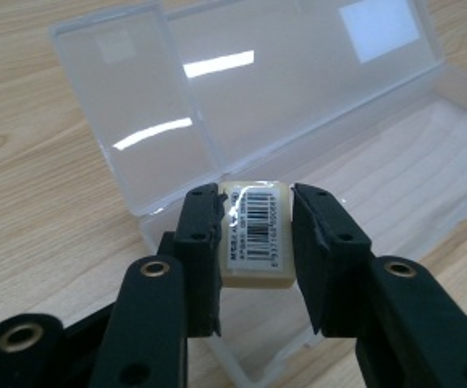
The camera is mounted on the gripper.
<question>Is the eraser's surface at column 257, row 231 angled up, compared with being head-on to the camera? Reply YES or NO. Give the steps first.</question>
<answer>Normal (right, down, forward): x=0.04, y=-0.54, z=-0.84
Result: YES</answer>
